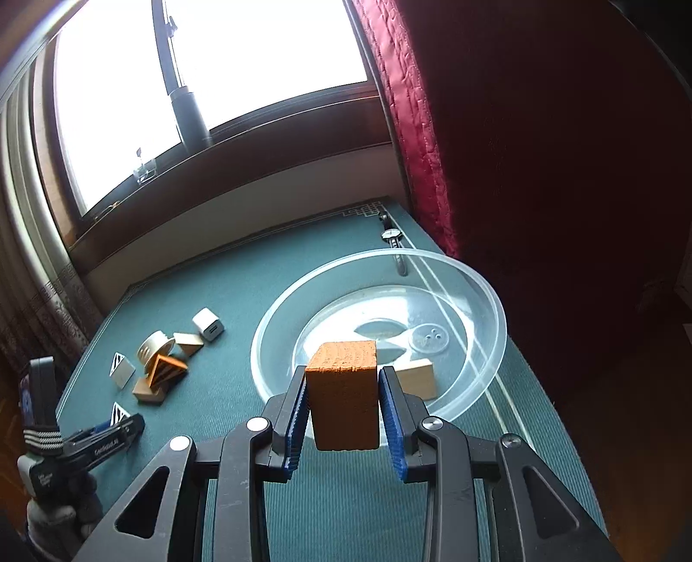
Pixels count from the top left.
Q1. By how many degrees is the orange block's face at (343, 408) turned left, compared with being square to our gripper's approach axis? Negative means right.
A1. 3

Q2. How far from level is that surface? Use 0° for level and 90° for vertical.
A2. 55 deg.

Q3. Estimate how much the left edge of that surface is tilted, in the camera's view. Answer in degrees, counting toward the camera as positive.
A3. -4

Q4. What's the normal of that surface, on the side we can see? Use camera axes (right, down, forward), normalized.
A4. [-0.06, -0.01, -1.00]

